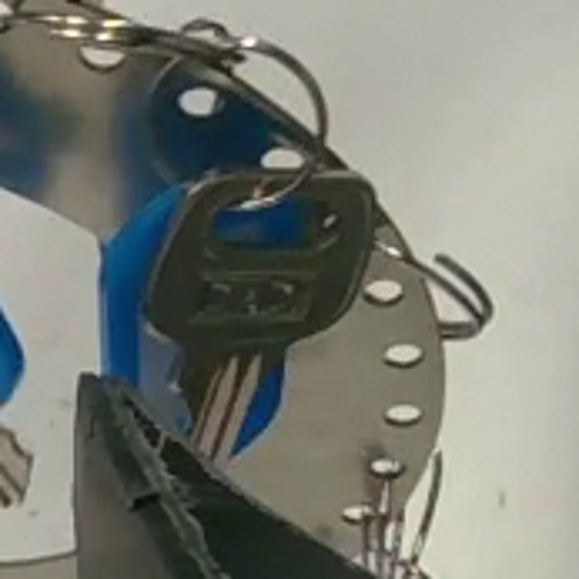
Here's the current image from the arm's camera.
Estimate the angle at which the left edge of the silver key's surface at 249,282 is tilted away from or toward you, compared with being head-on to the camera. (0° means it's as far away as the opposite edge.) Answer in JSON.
{"direction": "toward", "degrees": 21}

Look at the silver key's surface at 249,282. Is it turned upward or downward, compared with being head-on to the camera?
Down

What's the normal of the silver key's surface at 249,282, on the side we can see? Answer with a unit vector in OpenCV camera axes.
[0.34, 0.46, -0.82]

